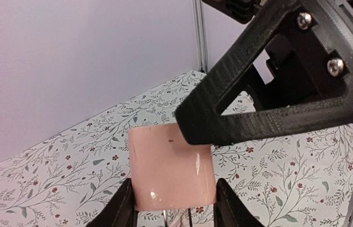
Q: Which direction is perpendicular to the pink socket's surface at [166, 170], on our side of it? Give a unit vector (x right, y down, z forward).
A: (-0.06, -0.27, -0.96)
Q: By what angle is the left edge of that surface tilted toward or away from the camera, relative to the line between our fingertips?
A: 4 degrees away.
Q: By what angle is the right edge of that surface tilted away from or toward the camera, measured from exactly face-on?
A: 6 degrees toward.
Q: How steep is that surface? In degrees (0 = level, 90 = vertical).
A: 39 degrees.
